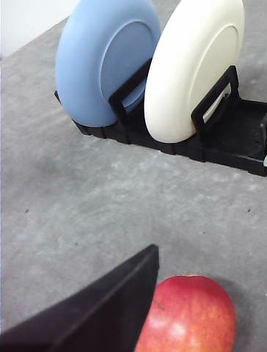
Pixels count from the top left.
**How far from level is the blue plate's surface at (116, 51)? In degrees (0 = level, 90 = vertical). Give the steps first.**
Normal (right, down, forward): (0.78, 0.45, -0.43)
Up: (-0.41, -0.64, -0.65)
Result: 71 deg

